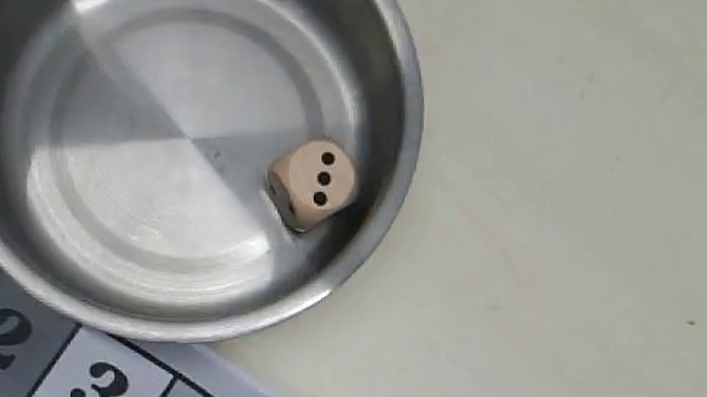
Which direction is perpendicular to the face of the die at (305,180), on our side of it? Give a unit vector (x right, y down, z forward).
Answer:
[0.27, -0.25, -0.93]
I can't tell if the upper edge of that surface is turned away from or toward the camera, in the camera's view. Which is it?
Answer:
away
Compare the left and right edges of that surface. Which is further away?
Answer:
right
